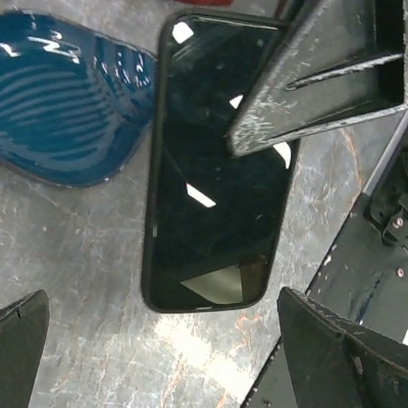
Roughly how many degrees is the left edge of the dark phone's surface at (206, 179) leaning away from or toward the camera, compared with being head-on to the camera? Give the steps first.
Normal (right, down, forward): [0.33, 0.31, -0.89]
Result: toward the camera by 20 degrees
